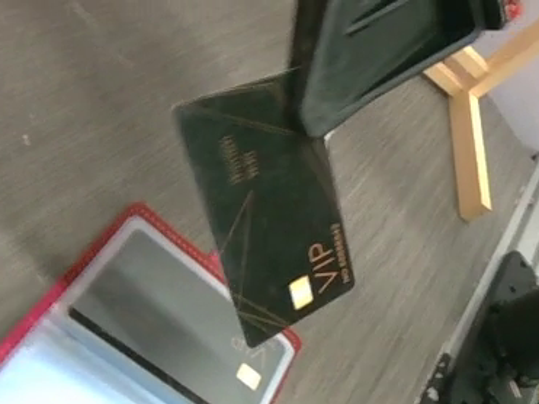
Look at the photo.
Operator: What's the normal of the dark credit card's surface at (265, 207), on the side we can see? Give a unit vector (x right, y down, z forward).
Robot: x=0.54, y=0.10, z=-0.84
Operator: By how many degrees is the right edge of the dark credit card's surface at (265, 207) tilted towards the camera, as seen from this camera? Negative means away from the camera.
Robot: -32
